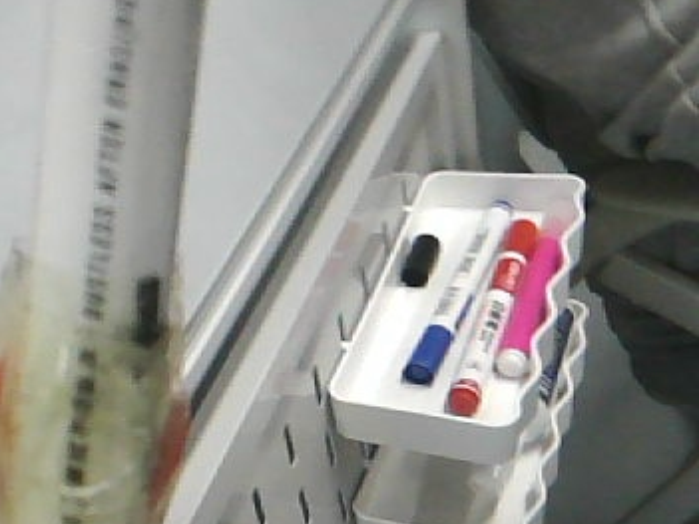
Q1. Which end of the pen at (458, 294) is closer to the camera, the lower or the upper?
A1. Lower

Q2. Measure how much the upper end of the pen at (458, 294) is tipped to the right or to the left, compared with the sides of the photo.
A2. Right by 27°

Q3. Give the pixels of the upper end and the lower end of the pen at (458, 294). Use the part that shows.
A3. (505, 201) and (414, 383)

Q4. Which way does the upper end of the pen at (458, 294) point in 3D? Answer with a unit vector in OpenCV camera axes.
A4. [0.34, -0.60, 0.73]

